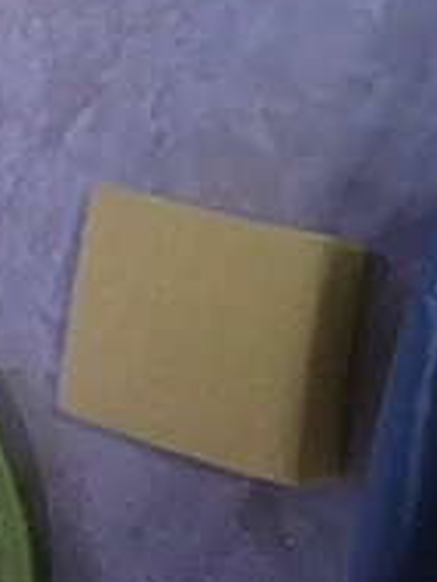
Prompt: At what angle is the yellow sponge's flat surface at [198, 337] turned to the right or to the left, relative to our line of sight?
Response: 33° left

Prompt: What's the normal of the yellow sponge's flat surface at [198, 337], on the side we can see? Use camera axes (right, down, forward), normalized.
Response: x=-0.52, y=-0.11, z=-0.85

